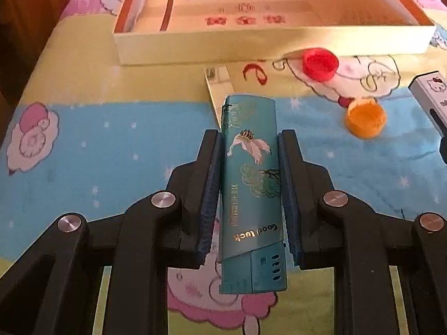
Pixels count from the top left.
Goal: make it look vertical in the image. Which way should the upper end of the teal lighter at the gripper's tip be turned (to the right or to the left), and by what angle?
Turn it right by 2 degrees
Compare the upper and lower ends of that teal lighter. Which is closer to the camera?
Lower
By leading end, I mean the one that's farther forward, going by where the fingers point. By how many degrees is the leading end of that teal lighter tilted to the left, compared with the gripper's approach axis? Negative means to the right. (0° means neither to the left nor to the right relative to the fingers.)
2
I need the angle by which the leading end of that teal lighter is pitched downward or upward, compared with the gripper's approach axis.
Up by 37 degrees
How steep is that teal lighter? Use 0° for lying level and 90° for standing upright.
10 degrees
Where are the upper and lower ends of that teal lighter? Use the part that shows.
(248,94) and (254,294)
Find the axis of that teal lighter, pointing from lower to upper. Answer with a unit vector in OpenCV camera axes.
x=0.01, y=-0.95, z=0.31
